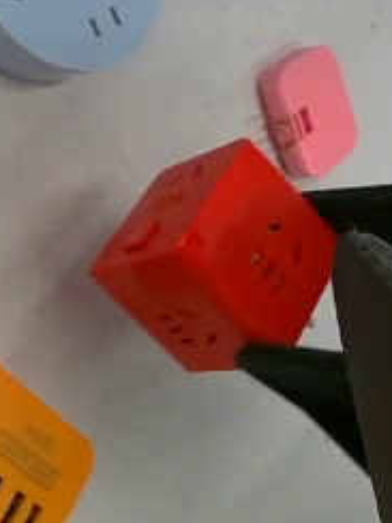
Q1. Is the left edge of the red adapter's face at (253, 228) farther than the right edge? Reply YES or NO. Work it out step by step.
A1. Normal (right, down, forward): [0.60, -0.13, -0.79]
Result: NO

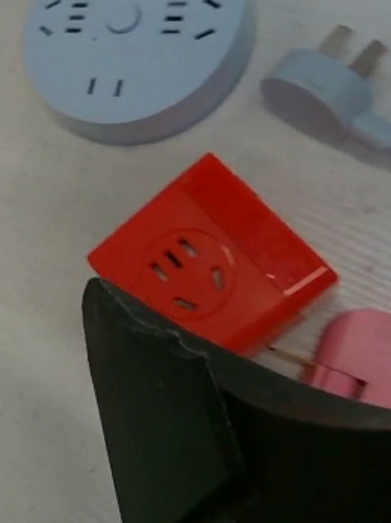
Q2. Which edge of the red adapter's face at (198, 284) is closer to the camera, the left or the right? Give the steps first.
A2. Normal (right, down, forward): [-0.17, -0.14, -0.98]
Result: Right.

